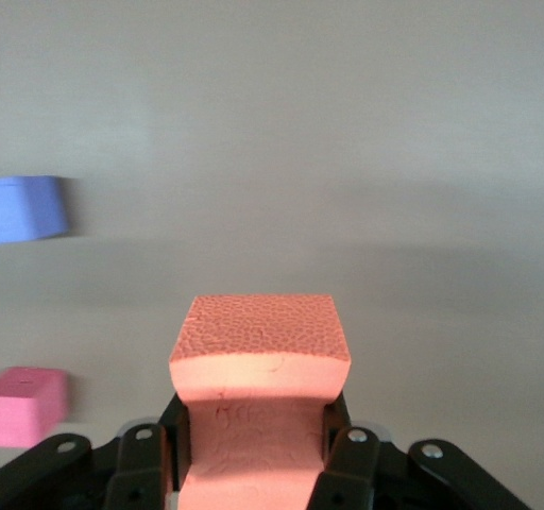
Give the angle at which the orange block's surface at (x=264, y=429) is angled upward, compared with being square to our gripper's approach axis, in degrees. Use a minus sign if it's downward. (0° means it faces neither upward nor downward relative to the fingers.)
-6
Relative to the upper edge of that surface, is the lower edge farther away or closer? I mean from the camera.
Farther away.
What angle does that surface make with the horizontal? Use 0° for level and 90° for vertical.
2 degrees.
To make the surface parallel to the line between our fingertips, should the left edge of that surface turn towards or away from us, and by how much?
Turn it away from us by 2 degrees.
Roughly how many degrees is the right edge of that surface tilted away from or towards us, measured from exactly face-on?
0 degrees.
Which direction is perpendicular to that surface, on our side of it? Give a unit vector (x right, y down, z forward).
x=0.01, y=0.19, z=-0.98
